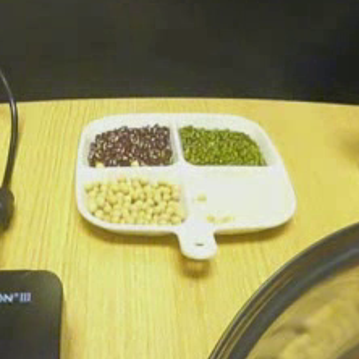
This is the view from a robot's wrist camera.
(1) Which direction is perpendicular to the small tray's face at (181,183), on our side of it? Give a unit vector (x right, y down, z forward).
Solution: (0.04, -0.78, -0.62)
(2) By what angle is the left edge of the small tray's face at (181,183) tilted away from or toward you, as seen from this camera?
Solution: 4° toward.
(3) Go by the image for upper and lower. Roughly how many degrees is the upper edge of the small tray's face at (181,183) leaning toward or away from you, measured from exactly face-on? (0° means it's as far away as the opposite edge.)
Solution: 51° away.
